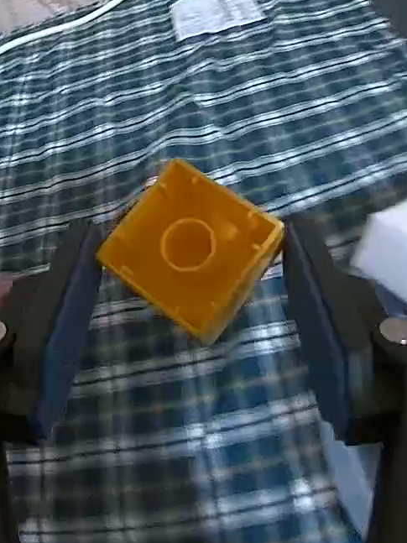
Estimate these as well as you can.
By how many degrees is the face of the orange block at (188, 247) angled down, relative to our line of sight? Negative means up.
-12
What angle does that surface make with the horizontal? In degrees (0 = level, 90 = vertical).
25°.
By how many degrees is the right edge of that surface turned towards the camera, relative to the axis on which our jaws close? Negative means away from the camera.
6
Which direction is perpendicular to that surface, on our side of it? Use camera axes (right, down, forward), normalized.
[-0.07, -0.17, -0.98]
